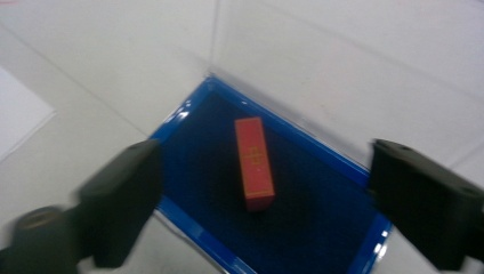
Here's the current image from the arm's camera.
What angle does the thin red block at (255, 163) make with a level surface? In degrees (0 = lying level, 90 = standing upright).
1°

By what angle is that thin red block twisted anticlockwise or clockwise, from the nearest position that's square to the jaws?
10° anticlockwise

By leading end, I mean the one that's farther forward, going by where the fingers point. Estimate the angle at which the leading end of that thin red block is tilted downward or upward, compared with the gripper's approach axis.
47° up

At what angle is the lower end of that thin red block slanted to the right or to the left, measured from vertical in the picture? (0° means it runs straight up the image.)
9° right

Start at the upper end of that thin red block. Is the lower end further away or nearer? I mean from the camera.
Nearer

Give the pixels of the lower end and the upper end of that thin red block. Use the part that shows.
(262, 210) and (248, 118)

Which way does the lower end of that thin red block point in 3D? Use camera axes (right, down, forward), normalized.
(0.12, 0.90, -0.43)

